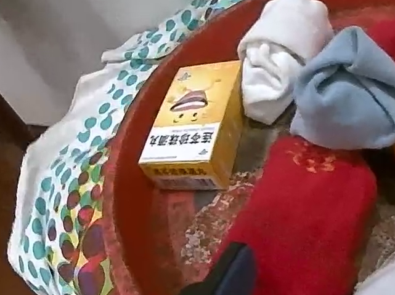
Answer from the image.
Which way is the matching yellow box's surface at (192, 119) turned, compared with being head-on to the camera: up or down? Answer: up
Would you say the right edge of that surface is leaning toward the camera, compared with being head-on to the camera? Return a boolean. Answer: true
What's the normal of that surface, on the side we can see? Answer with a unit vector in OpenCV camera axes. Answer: x=-0.40, y=-0.61, z=-0.68
